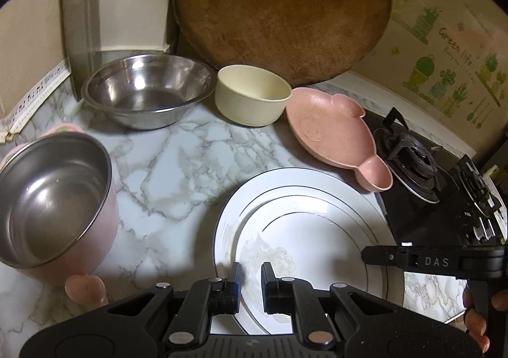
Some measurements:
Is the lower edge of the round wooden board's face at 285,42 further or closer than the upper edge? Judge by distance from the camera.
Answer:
further
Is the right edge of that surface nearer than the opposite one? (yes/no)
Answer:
no
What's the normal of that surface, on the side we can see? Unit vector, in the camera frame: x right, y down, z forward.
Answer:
x=0.13, y=0.79, z=-0.59
